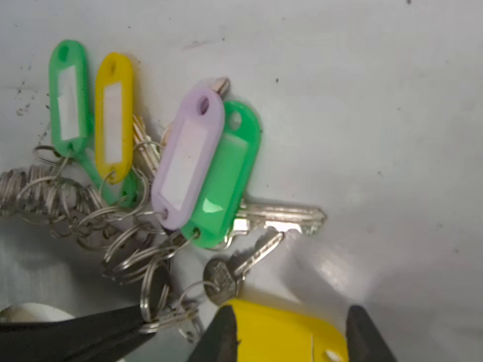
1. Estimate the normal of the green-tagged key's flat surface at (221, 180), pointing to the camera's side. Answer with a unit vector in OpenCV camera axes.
(-0.52, 0.12, -0.84)
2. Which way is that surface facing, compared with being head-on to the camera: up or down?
down
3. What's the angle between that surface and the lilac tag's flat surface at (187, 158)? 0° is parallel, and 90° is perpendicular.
2 degrees
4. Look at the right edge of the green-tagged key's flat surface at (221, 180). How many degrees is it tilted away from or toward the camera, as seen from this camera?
toward by 35 degrees
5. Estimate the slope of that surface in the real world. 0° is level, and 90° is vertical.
5 degrees
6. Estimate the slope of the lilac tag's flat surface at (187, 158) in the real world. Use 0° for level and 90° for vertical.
4 degrees
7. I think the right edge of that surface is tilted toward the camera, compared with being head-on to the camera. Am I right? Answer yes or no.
yes
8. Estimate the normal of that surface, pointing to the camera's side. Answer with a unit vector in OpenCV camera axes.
(-0.55, 0.13, -0.82)
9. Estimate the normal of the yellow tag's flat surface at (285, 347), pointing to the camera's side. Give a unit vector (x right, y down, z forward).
(-0.53, 0.19, -0.83)
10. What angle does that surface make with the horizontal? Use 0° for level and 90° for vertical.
1 degree
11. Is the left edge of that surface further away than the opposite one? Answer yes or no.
yes
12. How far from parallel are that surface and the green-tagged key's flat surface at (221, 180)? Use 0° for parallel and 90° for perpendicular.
4 degrees
